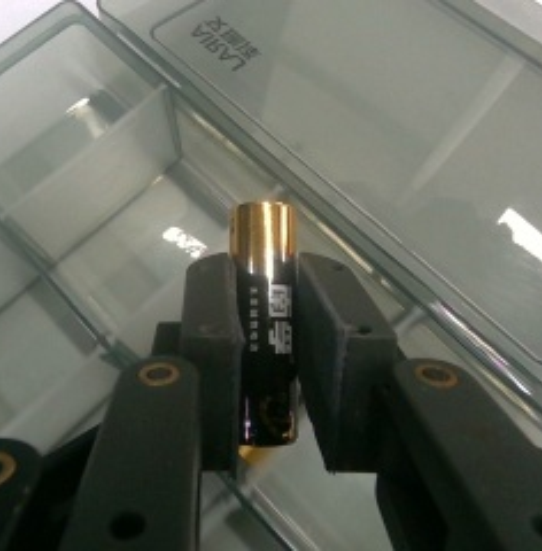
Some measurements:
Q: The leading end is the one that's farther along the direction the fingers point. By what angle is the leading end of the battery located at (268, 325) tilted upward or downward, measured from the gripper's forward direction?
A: Up by 58 degrees
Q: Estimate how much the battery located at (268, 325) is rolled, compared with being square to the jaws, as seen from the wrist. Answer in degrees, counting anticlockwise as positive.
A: 1
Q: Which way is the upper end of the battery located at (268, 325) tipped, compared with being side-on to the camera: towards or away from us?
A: Away
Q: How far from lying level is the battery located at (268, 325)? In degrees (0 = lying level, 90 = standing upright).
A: 4 degrees
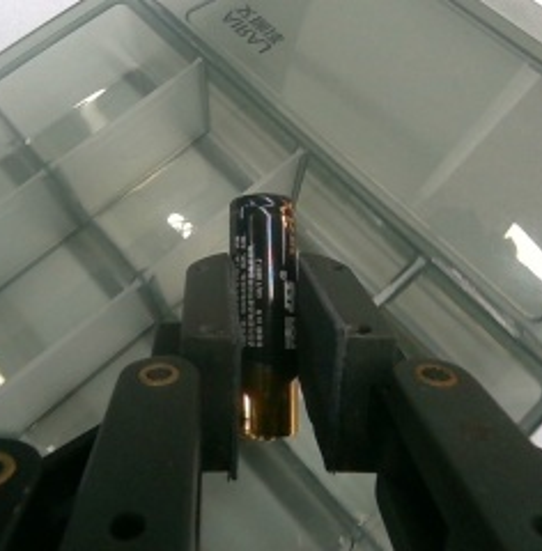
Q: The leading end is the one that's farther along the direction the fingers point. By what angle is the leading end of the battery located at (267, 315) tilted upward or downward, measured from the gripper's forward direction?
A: Up by 68 degrees
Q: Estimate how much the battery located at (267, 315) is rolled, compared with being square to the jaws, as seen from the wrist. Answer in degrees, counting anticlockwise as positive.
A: 2
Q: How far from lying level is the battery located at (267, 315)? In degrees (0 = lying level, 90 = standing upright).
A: 15 degrees
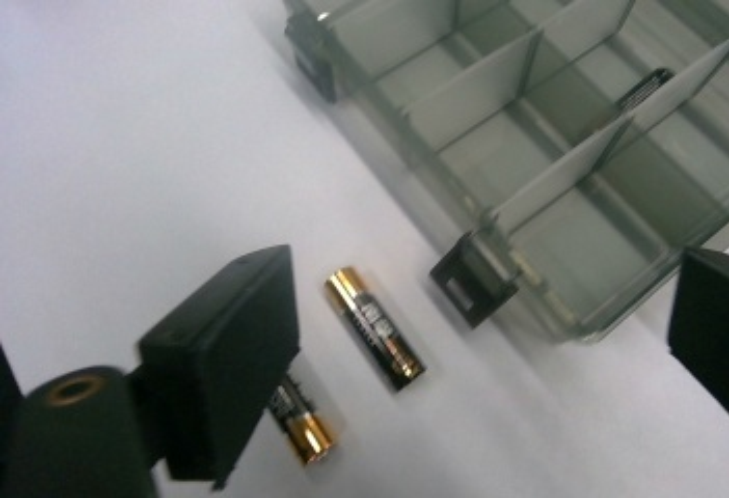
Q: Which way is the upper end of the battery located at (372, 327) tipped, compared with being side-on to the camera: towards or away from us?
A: Away
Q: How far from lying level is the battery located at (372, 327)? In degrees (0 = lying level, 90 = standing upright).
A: 2 degrees
